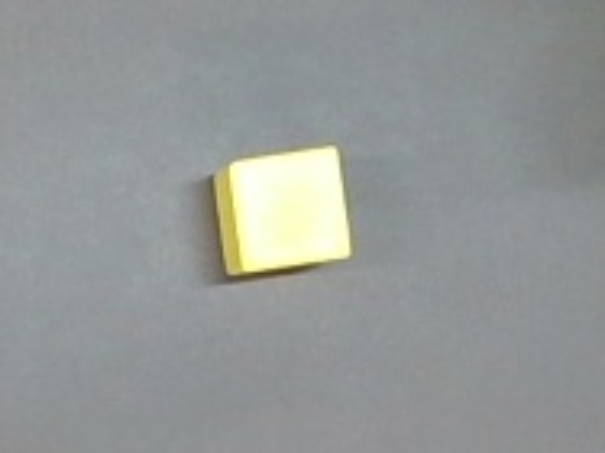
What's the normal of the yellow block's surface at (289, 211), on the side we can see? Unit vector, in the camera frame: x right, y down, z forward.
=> x=0.20, y=-0.08, z=-0.98
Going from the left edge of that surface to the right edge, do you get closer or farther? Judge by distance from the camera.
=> Farther.
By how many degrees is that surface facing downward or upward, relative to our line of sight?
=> 5° up.
